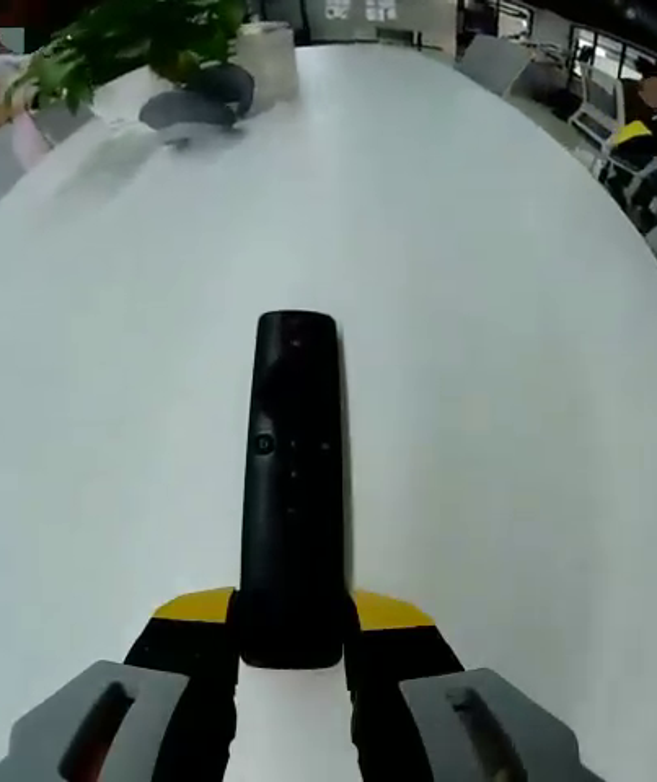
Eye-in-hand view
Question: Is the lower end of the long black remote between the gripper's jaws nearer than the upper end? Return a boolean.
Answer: true

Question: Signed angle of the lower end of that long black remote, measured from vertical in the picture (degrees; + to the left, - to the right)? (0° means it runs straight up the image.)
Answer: 1

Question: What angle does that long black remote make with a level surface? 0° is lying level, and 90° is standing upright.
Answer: 2°

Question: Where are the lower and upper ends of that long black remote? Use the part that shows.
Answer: (292, 668) and (300, 312)

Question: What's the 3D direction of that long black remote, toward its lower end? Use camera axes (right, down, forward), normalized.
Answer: (0.02, 0.89, -0.46)

